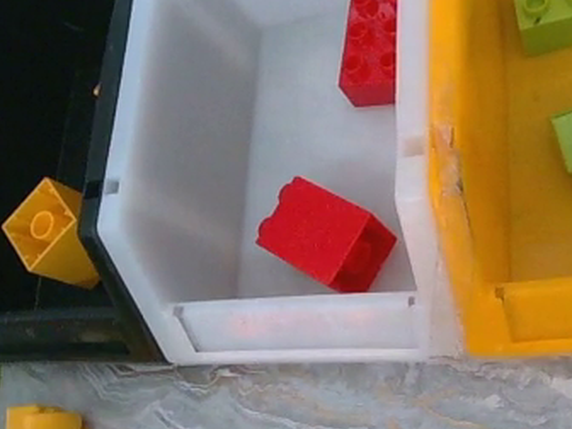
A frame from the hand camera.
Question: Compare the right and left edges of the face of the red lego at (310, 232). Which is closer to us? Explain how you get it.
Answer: Normal (right, down, forward): [-0.48, -0.30, -0.83]
Result: The right edge

